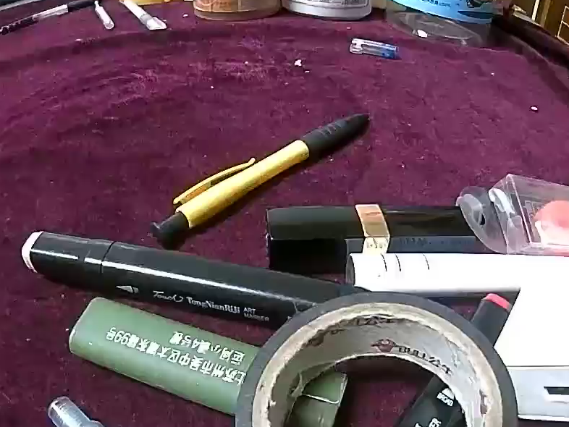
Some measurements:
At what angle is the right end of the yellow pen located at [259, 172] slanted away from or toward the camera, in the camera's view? 36° away
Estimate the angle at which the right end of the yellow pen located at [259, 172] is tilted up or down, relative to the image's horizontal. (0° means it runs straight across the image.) 28° up
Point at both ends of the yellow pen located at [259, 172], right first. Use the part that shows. [368, 118] and [152, 232]
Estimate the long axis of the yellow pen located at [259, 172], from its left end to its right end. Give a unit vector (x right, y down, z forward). x=0.71, y=-0.44, z=0.55
